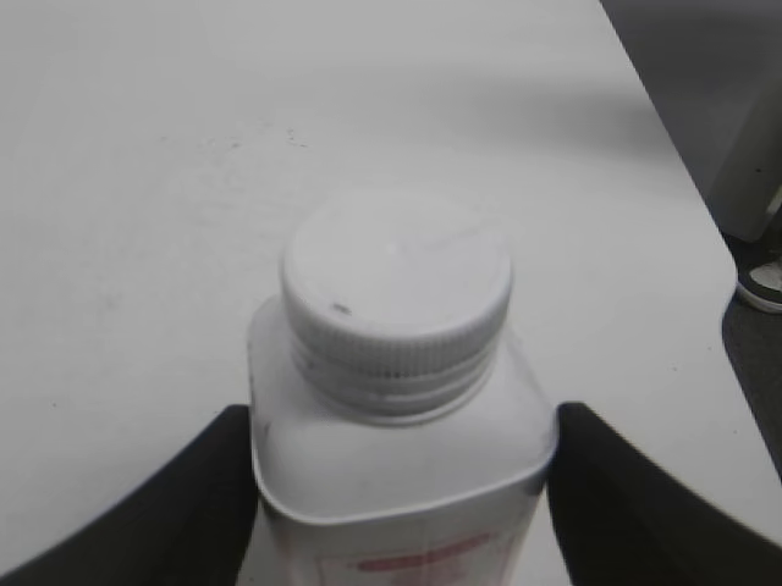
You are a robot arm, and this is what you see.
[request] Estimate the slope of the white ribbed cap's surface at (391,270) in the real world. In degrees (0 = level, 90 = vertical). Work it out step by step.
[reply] Normal (right, down, forward): [0.02, -0.70, -0.71]
Up: [0.02, -0.69, -0.72]
Result: 1 deg
